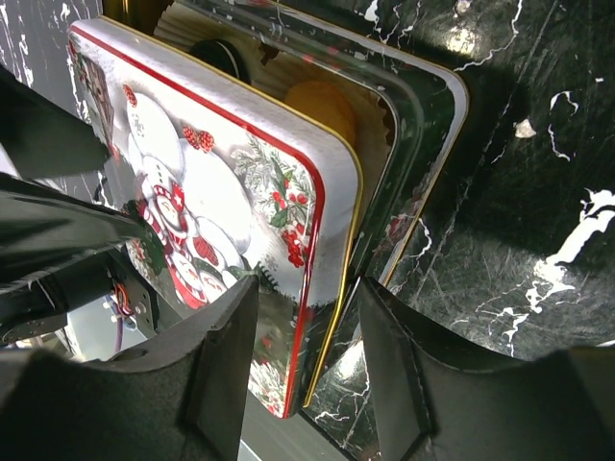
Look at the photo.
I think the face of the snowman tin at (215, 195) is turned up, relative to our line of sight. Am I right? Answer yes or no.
no
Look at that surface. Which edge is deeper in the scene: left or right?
left
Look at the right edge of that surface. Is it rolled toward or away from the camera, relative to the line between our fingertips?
toward
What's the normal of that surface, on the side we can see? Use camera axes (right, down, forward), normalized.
(-0.67, 0.40, -0.63)
